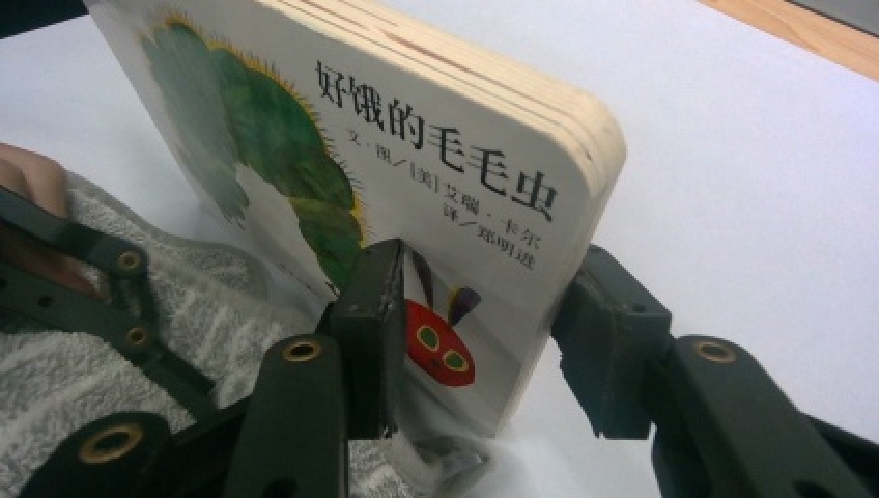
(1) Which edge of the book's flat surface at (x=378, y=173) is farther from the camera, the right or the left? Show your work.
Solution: Normal (right, down, forward): (-0.62, 0.56, -0.56)
Result: left
